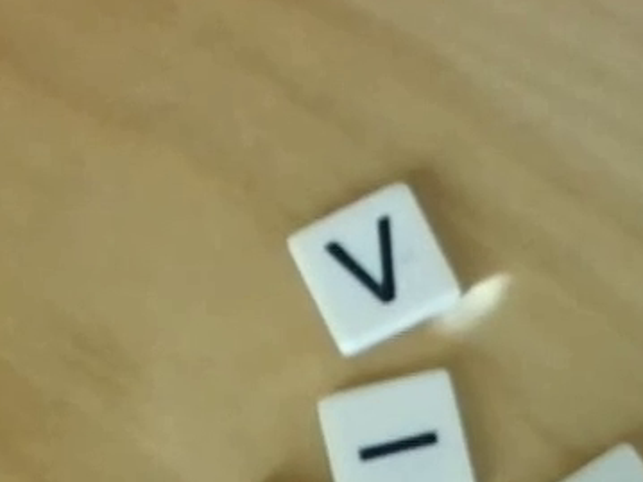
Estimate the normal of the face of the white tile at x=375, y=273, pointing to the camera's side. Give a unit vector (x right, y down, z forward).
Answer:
(-0.08, -0.31, -0.95)
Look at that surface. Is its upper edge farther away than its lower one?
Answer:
yep
